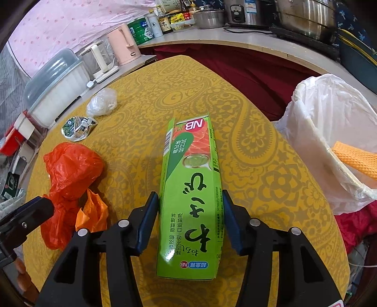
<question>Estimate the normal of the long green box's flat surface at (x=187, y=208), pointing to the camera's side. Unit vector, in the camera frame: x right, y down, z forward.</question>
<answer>(-0.22, -0.57, -0.79)</answer>
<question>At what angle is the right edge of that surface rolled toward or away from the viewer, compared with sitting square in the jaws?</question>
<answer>toward the viewer by 12°</answer>
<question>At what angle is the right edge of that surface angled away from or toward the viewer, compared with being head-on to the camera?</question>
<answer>toward the viewer by 13°</answer>
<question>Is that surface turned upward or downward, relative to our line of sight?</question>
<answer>upward</answer>
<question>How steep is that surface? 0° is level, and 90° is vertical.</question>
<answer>1°</answer>
